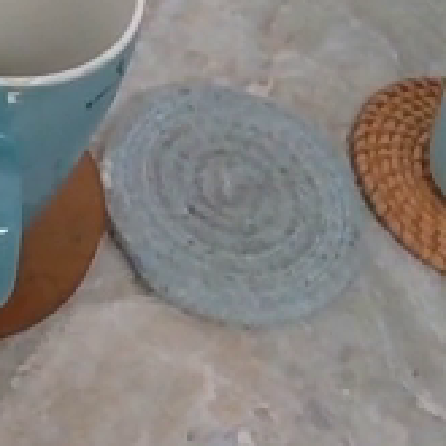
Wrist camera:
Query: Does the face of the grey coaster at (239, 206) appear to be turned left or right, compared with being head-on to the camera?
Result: right
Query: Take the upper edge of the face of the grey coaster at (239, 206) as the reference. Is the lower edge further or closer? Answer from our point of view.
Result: closer
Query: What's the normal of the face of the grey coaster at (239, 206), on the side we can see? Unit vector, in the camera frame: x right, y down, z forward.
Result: [0.32, -0.56, -0.76]
